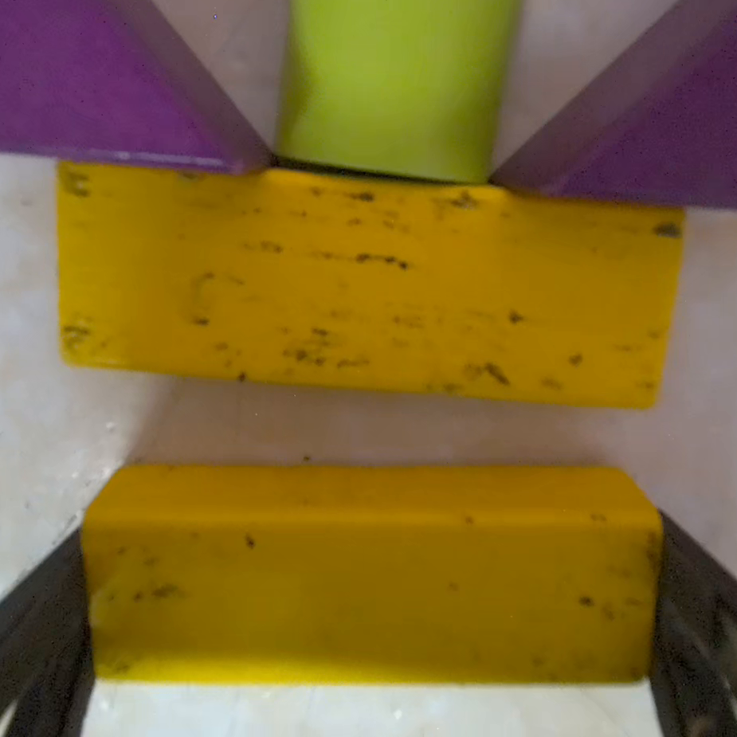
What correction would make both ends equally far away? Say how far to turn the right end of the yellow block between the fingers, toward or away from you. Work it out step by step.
Ends: right (673, 568); left (70, 593)
Axis, left to right (right, down, forward): [1.00, -0.04, 0.04]
Result: turn it toward me by 2°
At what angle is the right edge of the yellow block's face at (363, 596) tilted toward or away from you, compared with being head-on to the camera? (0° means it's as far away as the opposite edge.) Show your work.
Normal (right, down, forward): [0.04, 0.29, -0.96]
Result: away from me by 2°
